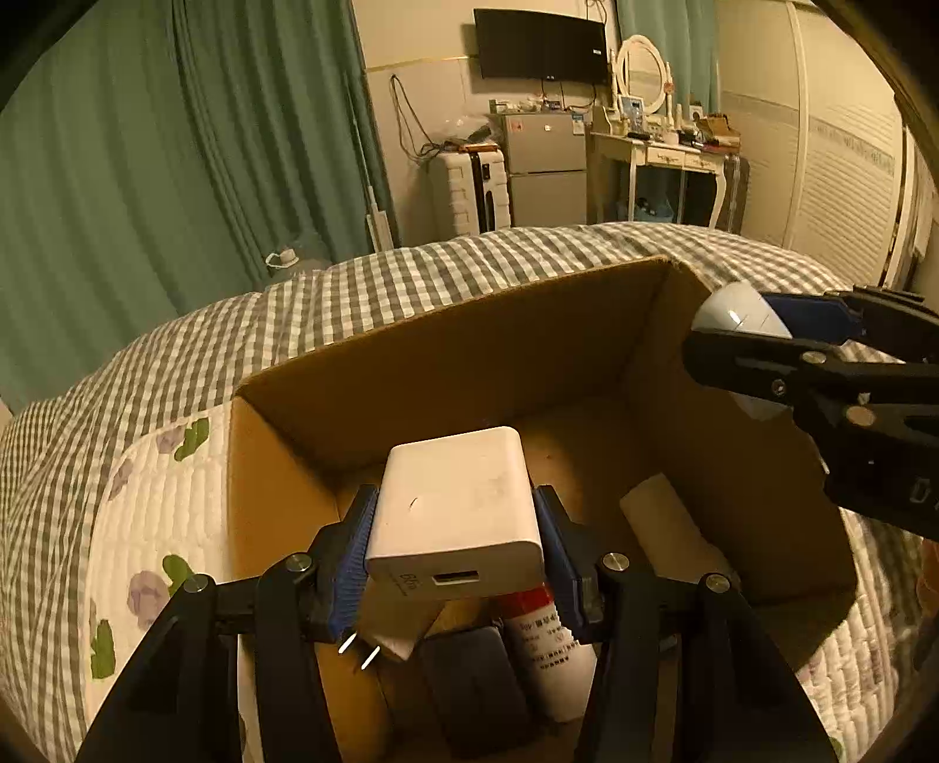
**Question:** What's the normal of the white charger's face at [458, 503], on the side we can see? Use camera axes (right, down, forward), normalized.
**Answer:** [-0.17, -0.86, -0.48]

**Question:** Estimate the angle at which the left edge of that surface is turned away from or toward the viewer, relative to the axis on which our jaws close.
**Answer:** 11 degrees away

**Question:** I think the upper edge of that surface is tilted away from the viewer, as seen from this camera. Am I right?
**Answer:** Yes

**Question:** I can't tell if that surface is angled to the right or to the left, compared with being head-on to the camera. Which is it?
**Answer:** Left

